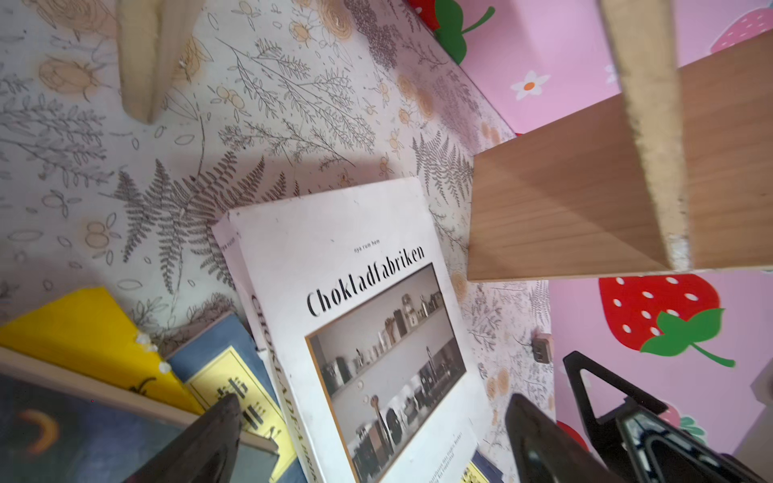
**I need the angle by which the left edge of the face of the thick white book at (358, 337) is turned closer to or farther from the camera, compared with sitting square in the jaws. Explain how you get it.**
Normal (right, down, forward): x=0.68, y=-0.21, z=-0.70
Line between the fingertips: x=1.00, y=0.00, z=0.05
Result: closer by 40 degrees

